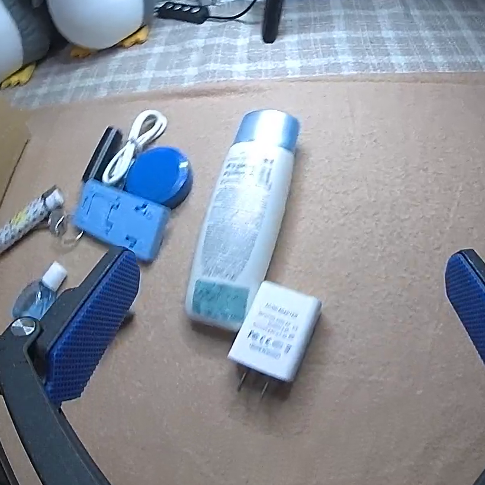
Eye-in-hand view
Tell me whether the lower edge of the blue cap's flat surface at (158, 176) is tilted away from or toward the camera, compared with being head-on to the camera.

toward the camera

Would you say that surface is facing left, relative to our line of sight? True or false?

true

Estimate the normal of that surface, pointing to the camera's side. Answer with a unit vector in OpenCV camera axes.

(-0.17, -0.34, -0.92)

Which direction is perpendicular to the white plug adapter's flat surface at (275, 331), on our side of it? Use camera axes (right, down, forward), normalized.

(-0.20, -0.39, -0.90)

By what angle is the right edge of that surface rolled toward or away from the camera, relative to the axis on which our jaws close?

toward the camera by 5 degrees

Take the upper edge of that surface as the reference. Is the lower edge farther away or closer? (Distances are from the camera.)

closer

